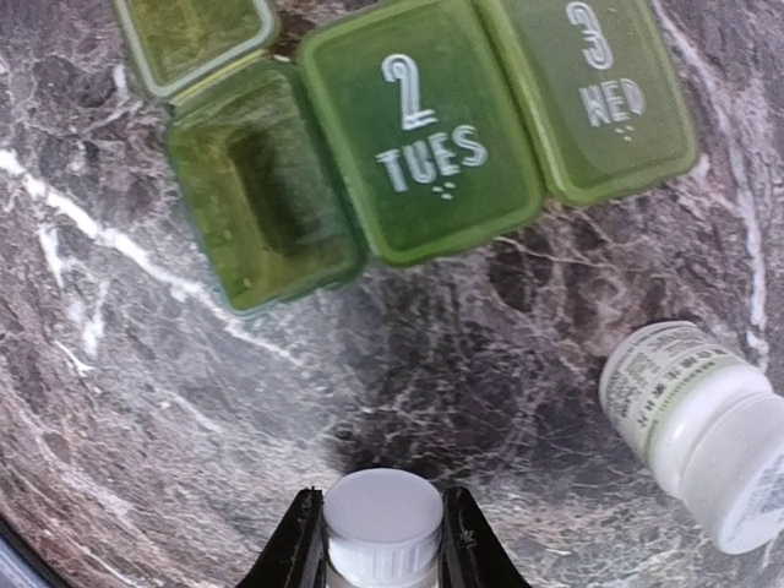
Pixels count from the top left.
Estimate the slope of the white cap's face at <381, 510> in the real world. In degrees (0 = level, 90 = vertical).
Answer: 89°.
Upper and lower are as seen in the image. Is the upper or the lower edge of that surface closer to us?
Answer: The lower edge.
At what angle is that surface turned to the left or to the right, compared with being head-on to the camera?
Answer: 1° to the left.
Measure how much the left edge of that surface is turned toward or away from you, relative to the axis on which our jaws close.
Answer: 0°.
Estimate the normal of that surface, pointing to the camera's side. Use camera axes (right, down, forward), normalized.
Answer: x=0.00, y=-0.96, z=-0.27
